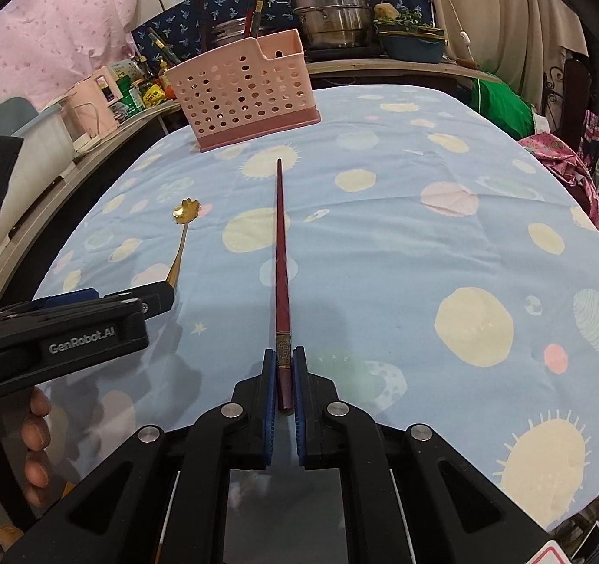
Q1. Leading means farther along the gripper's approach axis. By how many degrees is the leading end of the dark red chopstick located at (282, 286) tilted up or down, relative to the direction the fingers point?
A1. Up by 36°

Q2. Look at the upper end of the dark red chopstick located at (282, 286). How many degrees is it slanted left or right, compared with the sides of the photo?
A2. Left by 2°

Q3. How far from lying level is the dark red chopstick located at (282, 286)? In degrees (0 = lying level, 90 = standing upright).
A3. 2°

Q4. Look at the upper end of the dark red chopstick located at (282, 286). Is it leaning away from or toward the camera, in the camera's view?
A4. Away

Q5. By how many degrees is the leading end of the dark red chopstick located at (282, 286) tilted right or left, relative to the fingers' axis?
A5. Left by 2°

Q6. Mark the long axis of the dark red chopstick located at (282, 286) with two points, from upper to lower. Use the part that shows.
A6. (278, 158) and (286, 414)

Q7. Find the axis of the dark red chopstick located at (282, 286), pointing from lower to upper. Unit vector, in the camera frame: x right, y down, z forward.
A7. x=-0.06, y=-0.75, z=0.65

